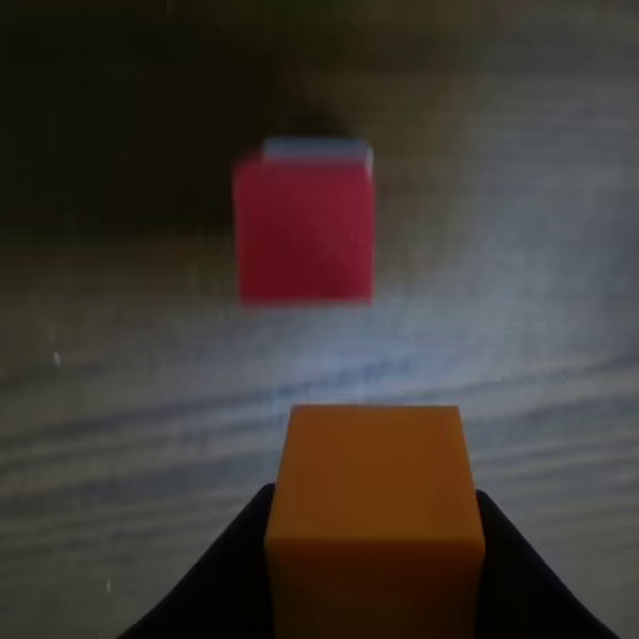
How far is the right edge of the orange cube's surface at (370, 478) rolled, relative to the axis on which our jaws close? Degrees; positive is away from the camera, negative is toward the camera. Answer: 2
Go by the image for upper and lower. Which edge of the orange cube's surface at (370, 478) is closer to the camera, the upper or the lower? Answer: the lower edge
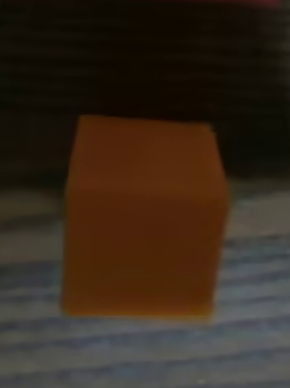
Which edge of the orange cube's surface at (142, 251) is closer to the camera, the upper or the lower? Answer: the upper edge
